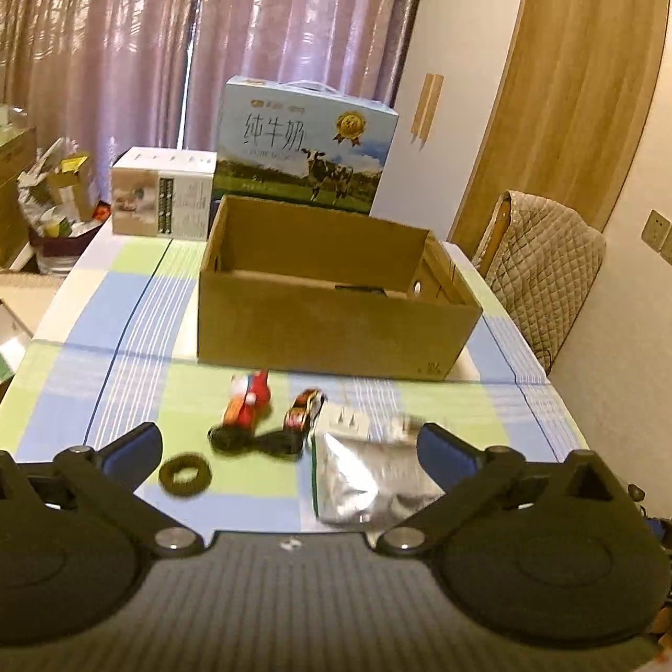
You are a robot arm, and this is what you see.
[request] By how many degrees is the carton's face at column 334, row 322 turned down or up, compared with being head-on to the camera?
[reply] 41 degrees down
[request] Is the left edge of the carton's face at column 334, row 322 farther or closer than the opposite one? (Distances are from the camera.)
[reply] Closer
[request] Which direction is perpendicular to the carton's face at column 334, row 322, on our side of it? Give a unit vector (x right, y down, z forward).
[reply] [0.12, 0.68, -0.73]
